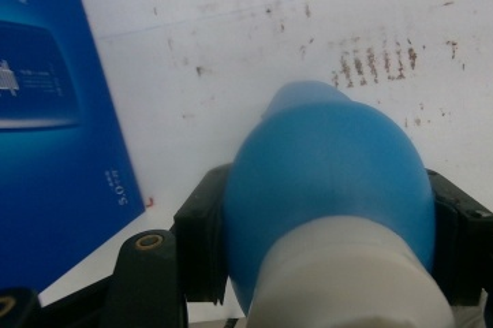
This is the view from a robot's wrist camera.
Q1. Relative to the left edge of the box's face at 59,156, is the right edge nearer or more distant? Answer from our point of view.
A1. More distant

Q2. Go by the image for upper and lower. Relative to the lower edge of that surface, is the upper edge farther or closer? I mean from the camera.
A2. Farther

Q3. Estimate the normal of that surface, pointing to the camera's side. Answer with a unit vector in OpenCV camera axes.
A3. (0.96, -0.12, -0.23)

